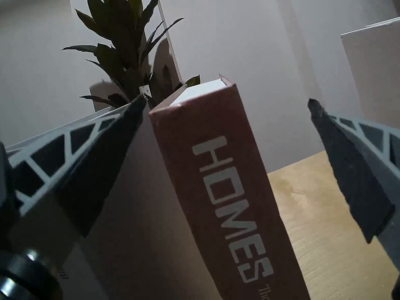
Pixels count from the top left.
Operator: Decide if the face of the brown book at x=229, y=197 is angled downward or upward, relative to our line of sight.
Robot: down
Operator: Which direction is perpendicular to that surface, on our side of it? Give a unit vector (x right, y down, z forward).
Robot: (-0.05, 0.33, -0.94)
